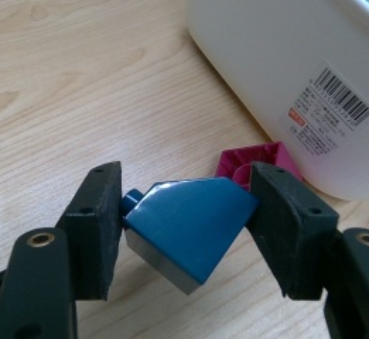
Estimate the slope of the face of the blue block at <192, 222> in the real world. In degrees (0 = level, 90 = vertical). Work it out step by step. Normal (right, down, forward): (0.14, -0.53, -0.84)
Up: (0.22, -0.46, -0.86)
Result: 6°.
